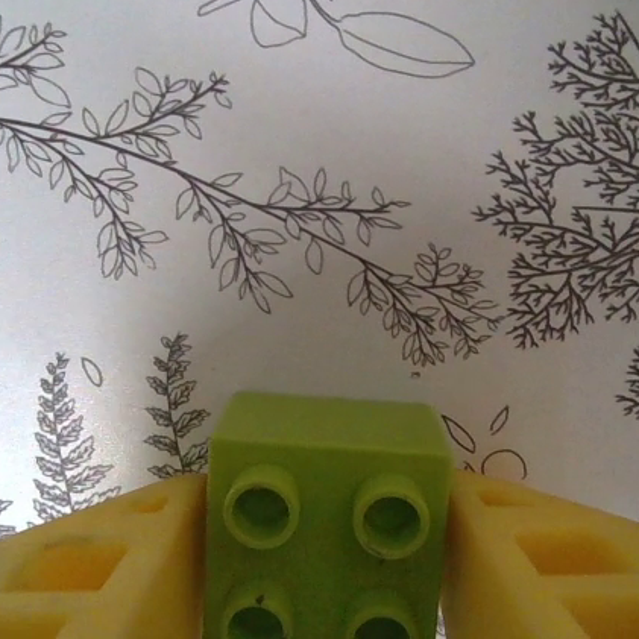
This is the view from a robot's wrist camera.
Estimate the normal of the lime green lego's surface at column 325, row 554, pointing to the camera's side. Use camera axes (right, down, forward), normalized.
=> [-0.02, 0.16, -0.99]
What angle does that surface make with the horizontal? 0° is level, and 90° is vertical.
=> 2°.
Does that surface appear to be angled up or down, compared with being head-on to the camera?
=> Down.
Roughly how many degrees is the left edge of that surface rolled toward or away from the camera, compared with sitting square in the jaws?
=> 2° away from the camera.
